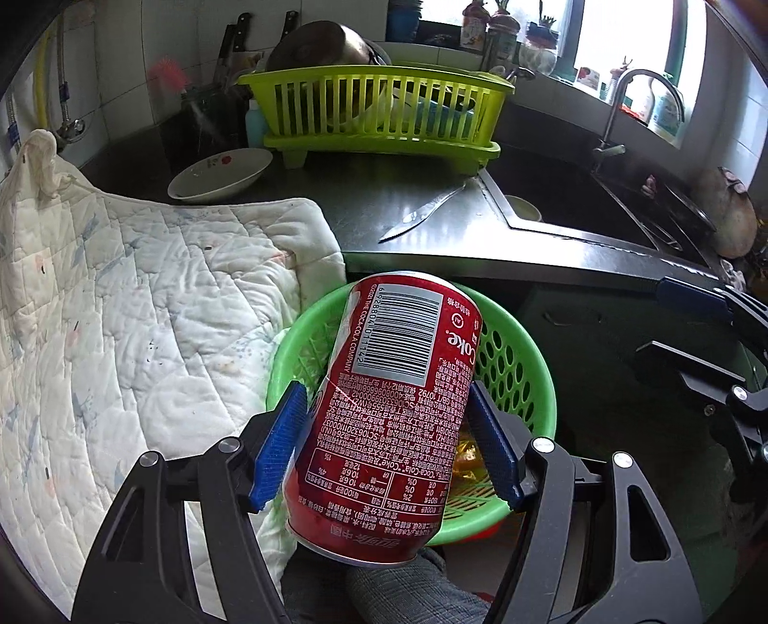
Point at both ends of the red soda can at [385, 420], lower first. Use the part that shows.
[345, 562] and [421, 273]
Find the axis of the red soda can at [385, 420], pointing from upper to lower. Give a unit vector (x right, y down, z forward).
x=-0.25, y=0.86, z=-0.45
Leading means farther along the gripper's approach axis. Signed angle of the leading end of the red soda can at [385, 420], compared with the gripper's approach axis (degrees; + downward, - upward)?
-46
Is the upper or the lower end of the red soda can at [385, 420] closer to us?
Lower
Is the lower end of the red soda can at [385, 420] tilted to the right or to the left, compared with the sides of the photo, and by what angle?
Left by 15°
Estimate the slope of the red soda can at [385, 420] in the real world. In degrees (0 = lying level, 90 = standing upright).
11°
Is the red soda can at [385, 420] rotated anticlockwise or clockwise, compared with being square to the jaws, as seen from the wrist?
Clockwise
